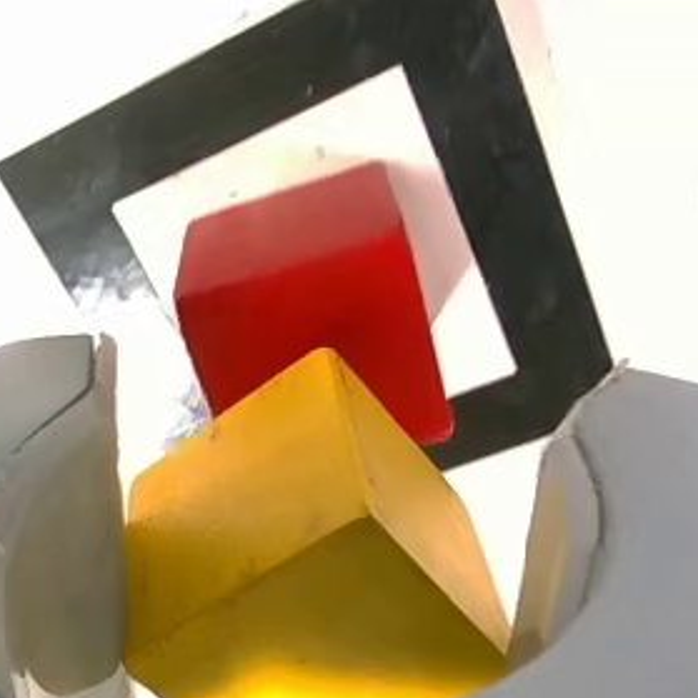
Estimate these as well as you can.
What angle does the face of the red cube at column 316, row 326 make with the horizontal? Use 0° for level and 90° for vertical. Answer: 8°
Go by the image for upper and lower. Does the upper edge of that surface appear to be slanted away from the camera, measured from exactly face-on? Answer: no
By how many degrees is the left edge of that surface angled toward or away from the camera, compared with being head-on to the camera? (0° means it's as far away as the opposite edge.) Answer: 2° away from the camera
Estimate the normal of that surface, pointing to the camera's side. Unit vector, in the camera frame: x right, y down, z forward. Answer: (0.00, 0.34, -0.94)
